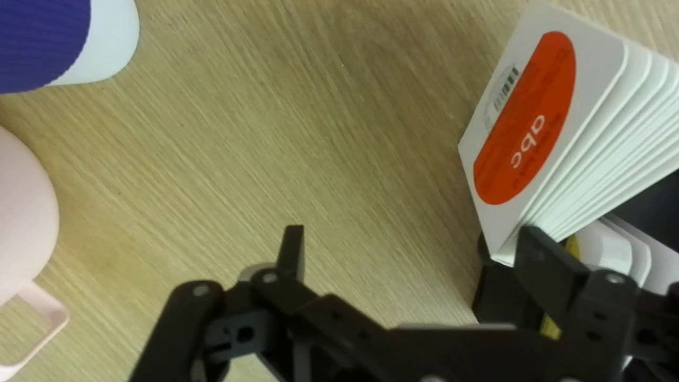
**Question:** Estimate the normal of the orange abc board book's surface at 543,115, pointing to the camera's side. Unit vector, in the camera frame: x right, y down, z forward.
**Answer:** x=-0.97, y=-0.21, z=-0.12

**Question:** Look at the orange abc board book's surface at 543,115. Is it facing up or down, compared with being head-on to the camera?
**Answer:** Up.

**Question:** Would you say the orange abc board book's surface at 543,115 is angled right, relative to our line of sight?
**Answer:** No.

